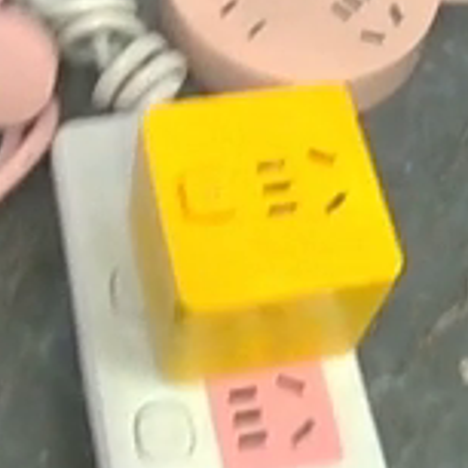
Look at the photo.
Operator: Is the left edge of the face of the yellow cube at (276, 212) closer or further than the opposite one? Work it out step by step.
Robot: Normal (right, down, forward): x=0.12, y=-0.40, z=-0.91
Result: Closer.
